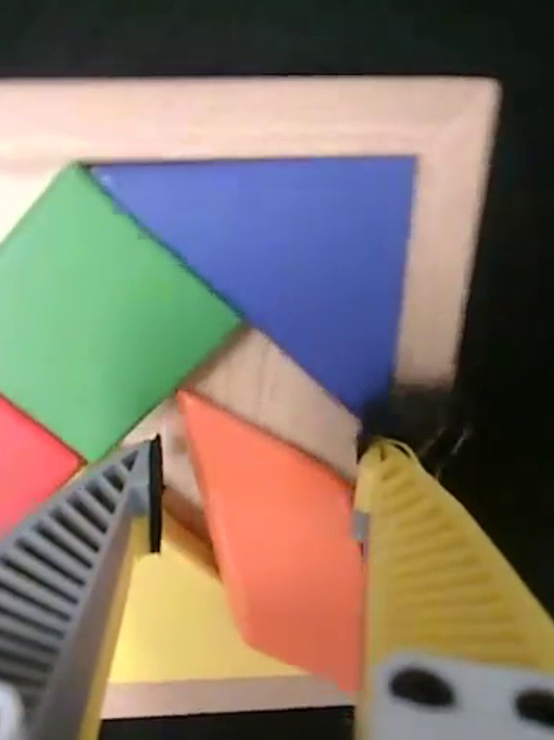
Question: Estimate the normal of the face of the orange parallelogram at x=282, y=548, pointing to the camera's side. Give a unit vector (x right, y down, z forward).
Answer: (0.14, 0.38, -0.91)

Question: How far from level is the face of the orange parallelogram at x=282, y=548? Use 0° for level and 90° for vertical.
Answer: 1°.

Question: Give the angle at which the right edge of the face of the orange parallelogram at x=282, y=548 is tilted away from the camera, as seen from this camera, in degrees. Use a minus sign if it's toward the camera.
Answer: 10

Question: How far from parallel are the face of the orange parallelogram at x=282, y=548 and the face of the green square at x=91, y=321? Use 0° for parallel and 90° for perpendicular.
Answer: 2°.

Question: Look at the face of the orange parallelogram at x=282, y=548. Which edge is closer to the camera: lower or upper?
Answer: The upper edge.

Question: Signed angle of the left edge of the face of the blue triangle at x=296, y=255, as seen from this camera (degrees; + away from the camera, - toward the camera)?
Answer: -10

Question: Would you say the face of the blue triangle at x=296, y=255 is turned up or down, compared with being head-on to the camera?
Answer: Down.

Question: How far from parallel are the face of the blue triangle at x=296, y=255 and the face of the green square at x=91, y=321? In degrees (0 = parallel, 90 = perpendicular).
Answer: 1°.

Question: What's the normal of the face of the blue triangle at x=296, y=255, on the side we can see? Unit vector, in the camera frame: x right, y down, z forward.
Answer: (0.14, 0.42, -0.90)

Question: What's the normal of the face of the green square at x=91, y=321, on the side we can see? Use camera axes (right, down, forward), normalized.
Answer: (0.16, 0.41, -0.90)

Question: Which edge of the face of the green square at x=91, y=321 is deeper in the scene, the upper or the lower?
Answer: The lower edge.

